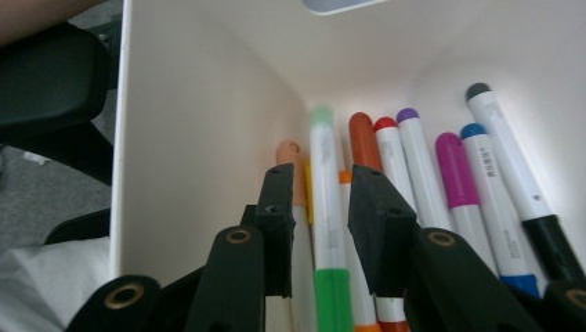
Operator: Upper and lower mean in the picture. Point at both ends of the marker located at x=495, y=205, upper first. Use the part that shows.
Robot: x=472, y=123 and x=521, y=296
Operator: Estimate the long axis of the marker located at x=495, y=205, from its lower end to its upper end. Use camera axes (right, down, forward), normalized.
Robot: x=-0.09, y=-0.95, z=0.28
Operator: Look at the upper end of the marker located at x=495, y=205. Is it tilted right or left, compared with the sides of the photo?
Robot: left
